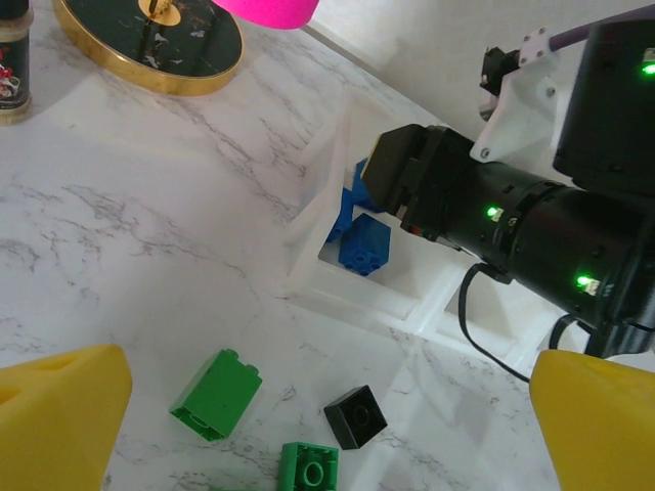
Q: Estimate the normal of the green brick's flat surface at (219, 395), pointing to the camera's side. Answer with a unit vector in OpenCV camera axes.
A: [0.53, -0.42, -0.74]
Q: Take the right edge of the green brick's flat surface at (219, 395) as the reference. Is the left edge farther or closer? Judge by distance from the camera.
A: Closer.
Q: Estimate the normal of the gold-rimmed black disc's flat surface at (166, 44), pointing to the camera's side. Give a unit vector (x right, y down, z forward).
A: [0.54, -0.41, -0.73]
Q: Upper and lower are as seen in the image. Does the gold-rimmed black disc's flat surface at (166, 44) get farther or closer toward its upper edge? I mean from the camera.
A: Farther.
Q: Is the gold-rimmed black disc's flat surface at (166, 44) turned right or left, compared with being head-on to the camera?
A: Right.
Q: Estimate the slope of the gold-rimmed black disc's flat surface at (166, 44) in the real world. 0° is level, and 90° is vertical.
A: 1 degree.
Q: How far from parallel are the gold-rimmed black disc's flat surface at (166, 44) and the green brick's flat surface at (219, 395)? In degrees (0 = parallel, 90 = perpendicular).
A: 1 degree.
